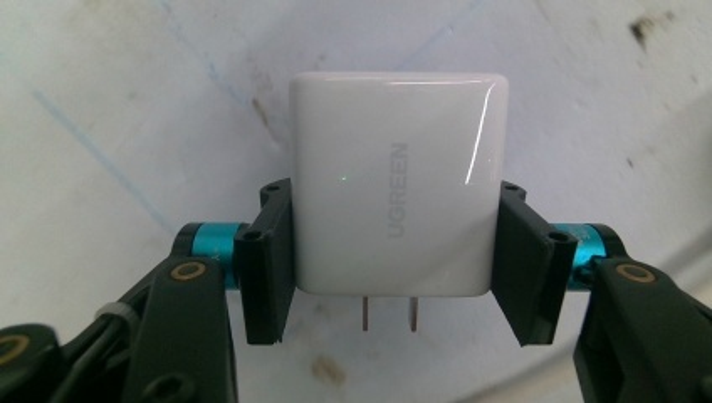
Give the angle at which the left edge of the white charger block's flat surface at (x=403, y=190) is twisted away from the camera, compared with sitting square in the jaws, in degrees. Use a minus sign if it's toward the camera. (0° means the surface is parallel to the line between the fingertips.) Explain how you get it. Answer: Normal (right, down, forward): (-0.01, 0.25, -0.97)
Line between the fingertips: (1.00, 0.00, 0.00)
Result: 0
